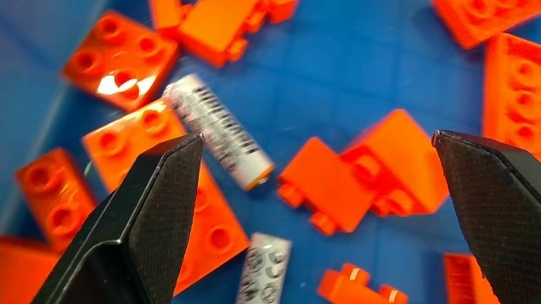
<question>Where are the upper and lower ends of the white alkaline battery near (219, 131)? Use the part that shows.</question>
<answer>(176, 79) and (262, 181)</answer>
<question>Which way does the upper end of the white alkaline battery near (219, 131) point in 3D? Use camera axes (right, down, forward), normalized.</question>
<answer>x=-0.66, y=-0.75, z=0.07</answer>
